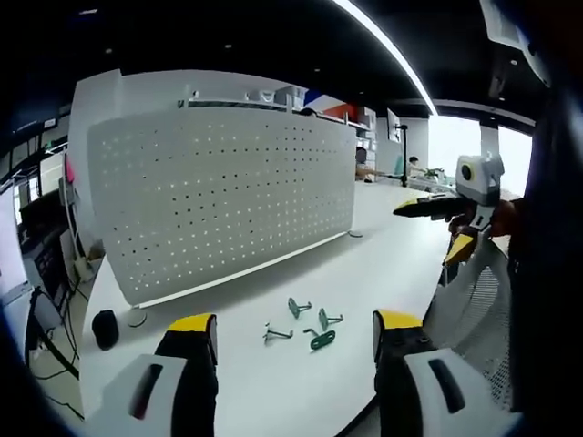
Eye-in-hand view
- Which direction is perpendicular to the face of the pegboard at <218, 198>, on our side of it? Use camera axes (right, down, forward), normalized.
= (0.62, 0.24, -0.75)
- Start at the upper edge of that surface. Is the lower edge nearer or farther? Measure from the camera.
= Farther.
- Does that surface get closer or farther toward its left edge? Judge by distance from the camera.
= Closer.
